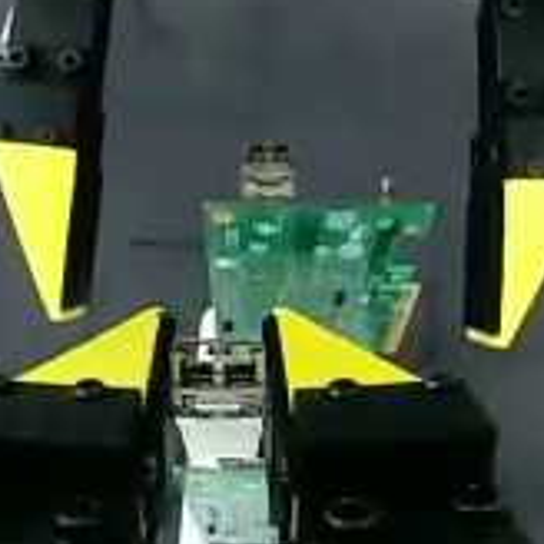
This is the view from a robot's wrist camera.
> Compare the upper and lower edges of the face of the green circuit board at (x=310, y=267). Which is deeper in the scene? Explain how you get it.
Normal (right, down, forward): [-0.02, 0.83, -0.55]
Result: Lower.
